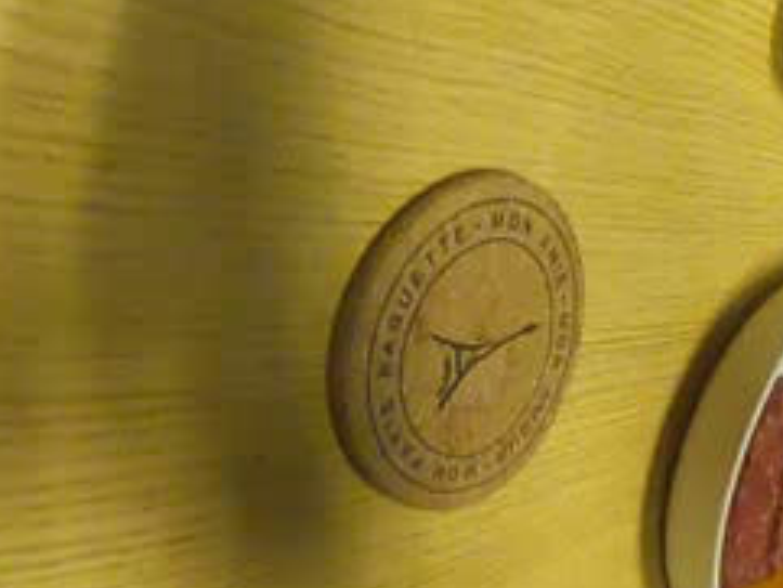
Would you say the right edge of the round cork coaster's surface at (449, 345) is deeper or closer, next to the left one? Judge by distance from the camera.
deeper
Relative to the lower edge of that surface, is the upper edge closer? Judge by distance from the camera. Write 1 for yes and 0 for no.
1
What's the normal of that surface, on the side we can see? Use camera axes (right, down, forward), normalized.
[0.75, 0.22, -0.62]
